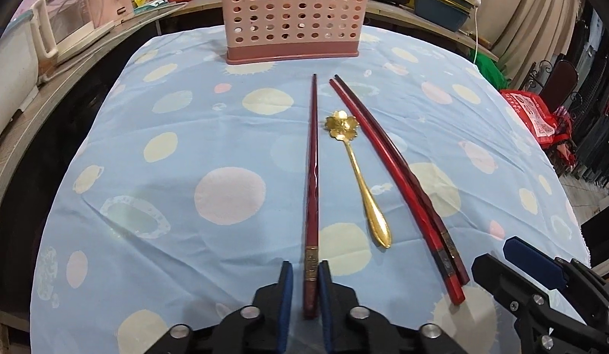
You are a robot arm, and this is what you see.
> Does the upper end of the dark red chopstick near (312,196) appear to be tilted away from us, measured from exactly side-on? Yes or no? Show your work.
Ends: upper (314,74); lower (309,318)
Axis, lower to upper (right, down, forward): (0.03, -0.79, 0.62)
Result: yes
